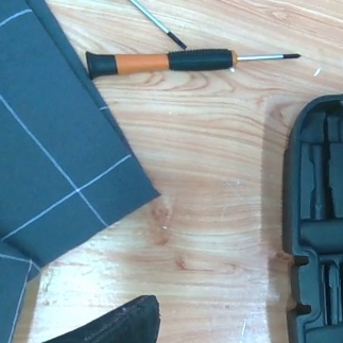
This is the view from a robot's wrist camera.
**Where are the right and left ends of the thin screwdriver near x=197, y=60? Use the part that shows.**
x=299, y=55 and x=87, y=66

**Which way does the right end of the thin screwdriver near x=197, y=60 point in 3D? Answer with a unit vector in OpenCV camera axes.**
[0.97, -0.17, 0.18]

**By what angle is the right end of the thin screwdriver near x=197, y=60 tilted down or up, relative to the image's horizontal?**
3 deg up.

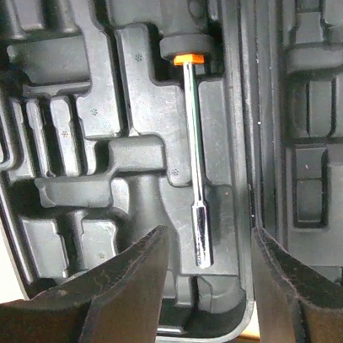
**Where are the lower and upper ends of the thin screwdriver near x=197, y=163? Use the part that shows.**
x=204, y=267 and x=189, y=54

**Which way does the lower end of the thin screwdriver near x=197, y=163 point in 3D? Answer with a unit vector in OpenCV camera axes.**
[0.08, 0.99, 0.14]

